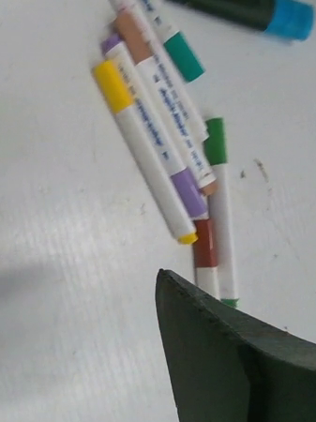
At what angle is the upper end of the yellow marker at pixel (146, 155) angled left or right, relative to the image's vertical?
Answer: Left by 26 degrees.
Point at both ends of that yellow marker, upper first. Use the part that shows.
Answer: (102, 63) and (189, 245)
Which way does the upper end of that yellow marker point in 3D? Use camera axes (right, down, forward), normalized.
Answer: (-0.42, -0.89, -0.18)
